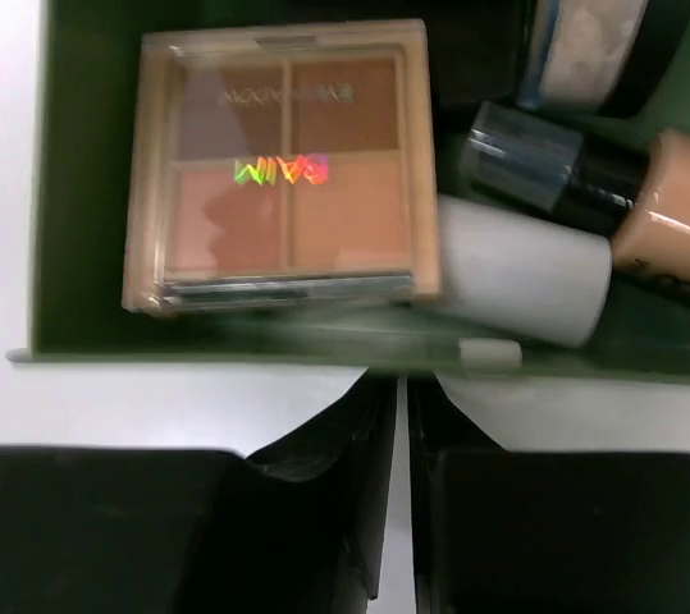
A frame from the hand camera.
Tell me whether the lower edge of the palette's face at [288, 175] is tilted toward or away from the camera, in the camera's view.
Toward the camera.

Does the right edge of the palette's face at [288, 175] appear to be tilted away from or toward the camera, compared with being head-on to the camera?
Toward the camera.

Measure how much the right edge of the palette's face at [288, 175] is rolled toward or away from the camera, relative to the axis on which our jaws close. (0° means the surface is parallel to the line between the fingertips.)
0°.

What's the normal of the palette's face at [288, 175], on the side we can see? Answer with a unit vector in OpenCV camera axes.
(-0.15, -0.16, -0.98)

